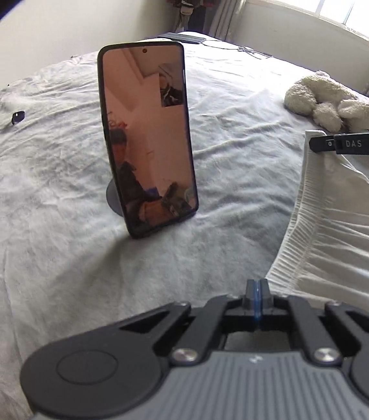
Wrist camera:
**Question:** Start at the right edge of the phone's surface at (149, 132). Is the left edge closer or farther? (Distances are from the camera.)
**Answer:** closer

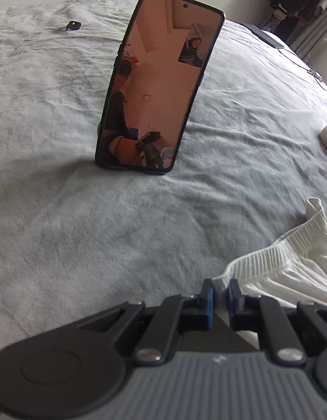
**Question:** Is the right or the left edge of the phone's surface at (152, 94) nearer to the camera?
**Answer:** left

